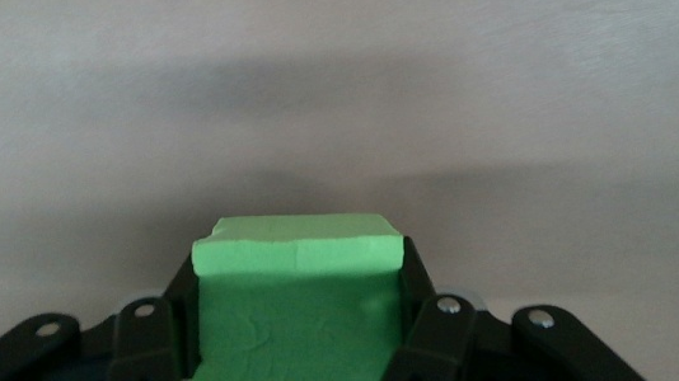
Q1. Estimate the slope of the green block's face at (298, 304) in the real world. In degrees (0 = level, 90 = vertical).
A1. 16 degrees

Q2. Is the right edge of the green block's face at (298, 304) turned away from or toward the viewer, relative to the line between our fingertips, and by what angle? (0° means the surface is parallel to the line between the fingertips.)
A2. 2 degrees away from the viewer

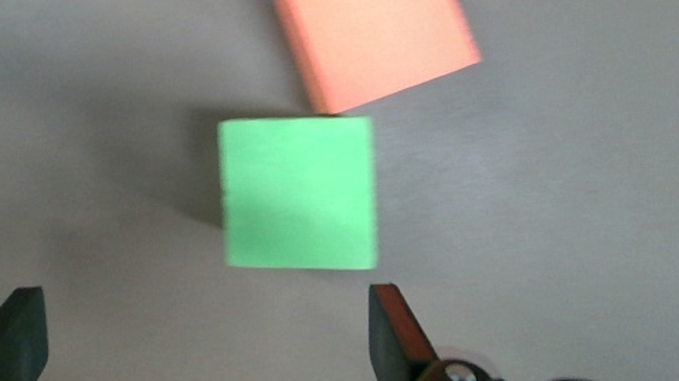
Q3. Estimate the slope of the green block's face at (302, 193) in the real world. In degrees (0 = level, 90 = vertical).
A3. 2 degrees

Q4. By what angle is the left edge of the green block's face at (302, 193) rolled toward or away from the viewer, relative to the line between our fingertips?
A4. 5 degrees away from the viewer

